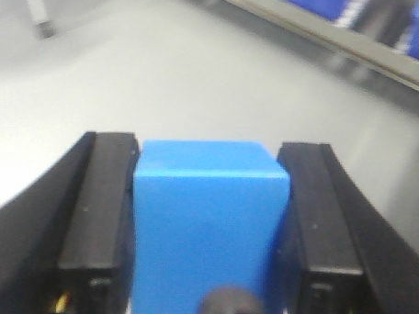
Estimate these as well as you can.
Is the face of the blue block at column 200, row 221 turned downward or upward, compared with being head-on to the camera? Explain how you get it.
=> Normal (right, down, forward): [0.05, 0.36, -0.93]
Result: Downward.
